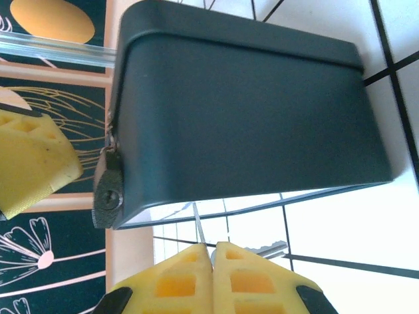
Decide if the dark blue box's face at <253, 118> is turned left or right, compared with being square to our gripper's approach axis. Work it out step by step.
Normal (right, down, forward): (0.38, -0.23, -0.89)
Fingers: (-0.01, -0.43, 0.90)
Result: right
